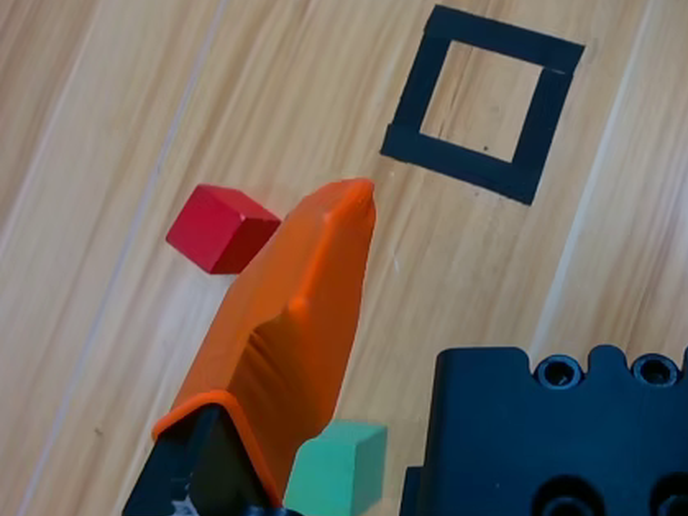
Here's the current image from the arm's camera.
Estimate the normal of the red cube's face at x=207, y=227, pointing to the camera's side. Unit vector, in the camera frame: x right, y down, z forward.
x=-0.47, y=-0.04, z=-0.88

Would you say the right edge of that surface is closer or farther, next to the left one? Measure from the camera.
closer

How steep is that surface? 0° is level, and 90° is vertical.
1 degree

